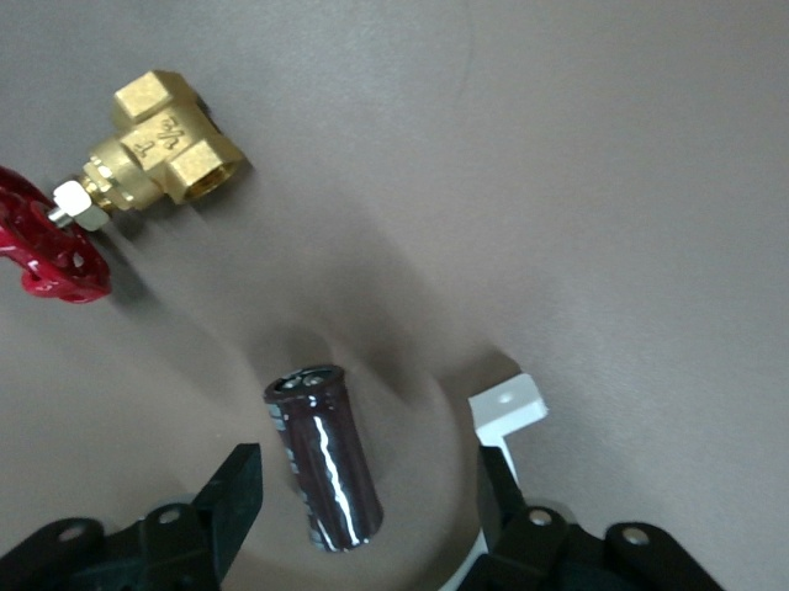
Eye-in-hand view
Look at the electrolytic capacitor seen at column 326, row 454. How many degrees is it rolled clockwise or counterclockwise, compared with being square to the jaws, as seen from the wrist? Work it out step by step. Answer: Ends: lower column 353, row 548; upper column 302, row 368
Axis, upper to lower (right, down, forward): [0.22, 0.96, 0.17]
Fingers: [0.01, -0.08, 1.00]
Result: Counterclockwise by 12 deg.
